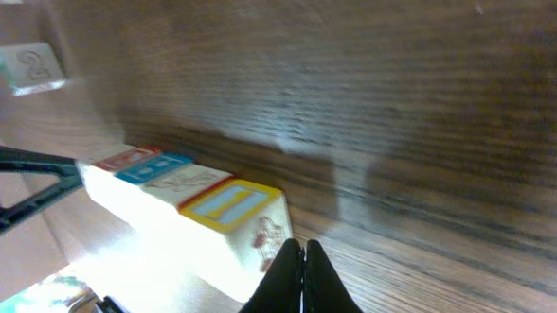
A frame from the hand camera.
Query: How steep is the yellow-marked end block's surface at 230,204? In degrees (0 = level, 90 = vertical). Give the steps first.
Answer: Normal (right, down, forward): x=-0.11, y=-0.92, z=-0.38
Up: x=-0.66, y=0.38, z=-0.64
Result: 88 degrees.
